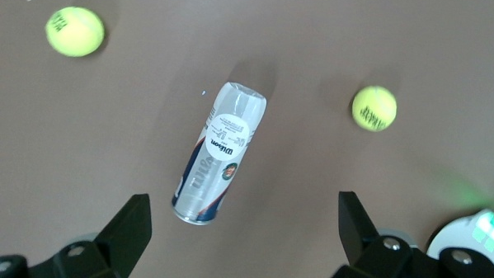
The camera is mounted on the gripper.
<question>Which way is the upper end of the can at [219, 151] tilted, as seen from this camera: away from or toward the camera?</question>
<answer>Toward</answer>
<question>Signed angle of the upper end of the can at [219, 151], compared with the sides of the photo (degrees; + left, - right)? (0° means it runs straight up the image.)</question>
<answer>-24</answer>
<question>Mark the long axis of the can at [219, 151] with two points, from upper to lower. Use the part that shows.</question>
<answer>[248, 88] and [188, 222]</answer>
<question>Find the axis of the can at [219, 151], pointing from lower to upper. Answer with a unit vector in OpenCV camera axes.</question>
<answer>x=0.40, y=-0.88, z=-0.26</answer>
